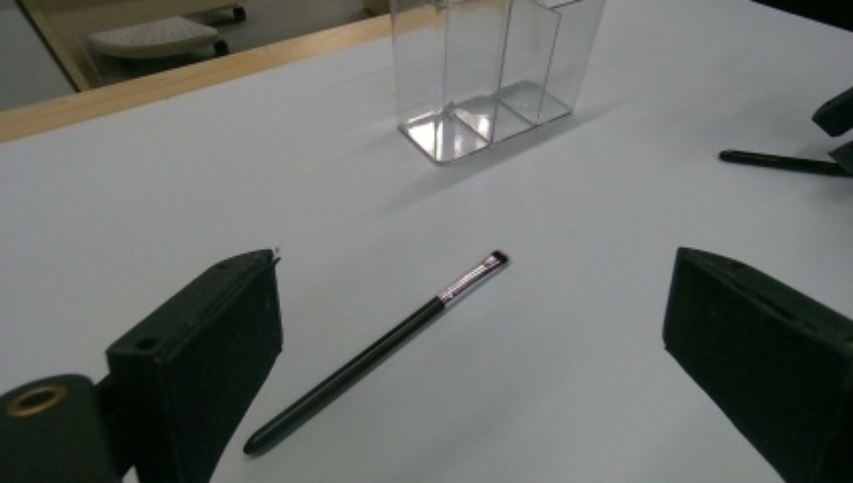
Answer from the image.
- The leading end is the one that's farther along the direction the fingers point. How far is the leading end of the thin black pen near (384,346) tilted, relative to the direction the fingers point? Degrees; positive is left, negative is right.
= -51
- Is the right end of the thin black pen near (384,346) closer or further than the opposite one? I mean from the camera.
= Further.
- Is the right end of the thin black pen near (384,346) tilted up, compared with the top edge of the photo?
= Yes.
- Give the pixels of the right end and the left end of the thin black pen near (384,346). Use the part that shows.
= (504,253) and (246,454)
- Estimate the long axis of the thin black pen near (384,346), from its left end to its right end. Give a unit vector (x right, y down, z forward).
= (0.73, -0.49, 0.46)
